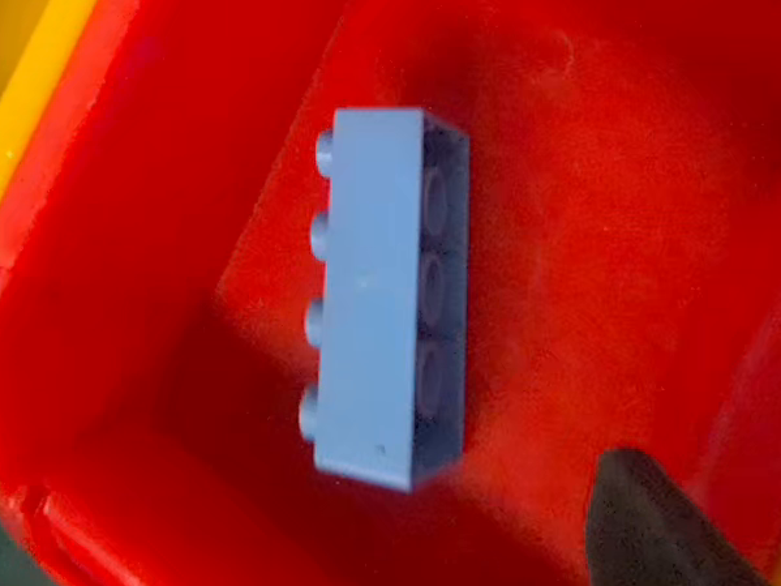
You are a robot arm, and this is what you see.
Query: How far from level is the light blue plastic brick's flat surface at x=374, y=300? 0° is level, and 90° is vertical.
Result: 5 degrees
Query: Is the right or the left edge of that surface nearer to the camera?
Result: right
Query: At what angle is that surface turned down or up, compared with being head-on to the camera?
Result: down by 1 degree
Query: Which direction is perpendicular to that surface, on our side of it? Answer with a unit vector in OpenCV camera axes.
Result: (-0.34, 0.01, -0.94)
